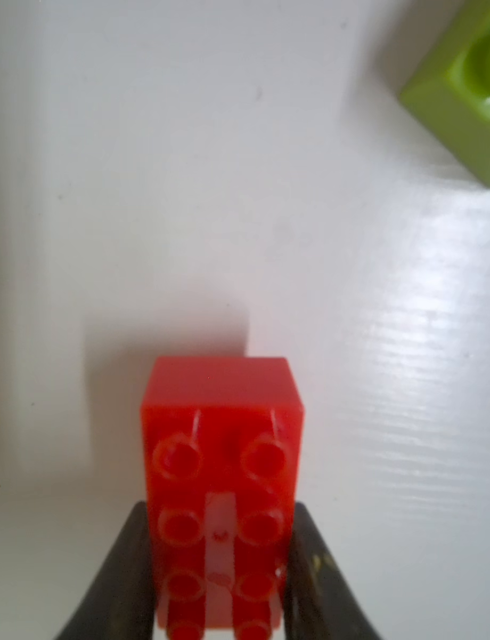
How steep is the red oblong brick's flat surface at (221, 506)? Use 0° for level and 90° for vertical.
4°.
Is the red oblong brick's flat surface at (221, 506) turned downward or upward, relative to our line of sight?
Downward.
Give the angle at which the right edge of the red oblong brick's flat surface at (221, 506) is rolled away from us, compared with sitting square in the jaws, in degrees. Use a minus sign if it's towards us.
-1
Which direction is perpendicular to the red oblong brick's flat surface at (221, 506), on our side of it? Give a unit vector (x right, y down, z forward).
(0.05, 0.30, -0.95)
